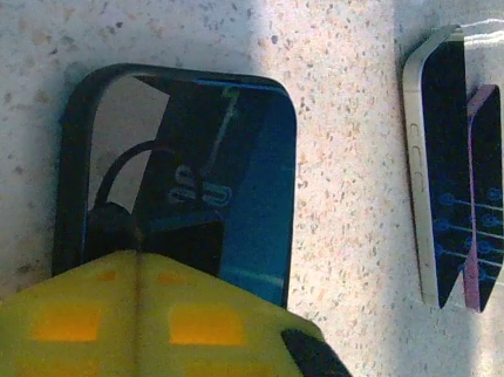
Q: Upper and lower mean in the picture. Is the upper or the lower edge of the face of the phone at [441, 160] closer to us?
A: upper
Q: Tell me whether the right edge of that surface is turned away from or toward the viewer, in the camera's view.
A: away
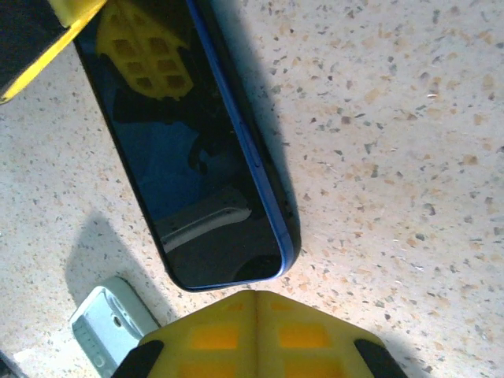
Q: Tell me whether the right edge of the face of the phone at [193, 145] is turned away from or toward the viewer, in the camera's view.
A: toward
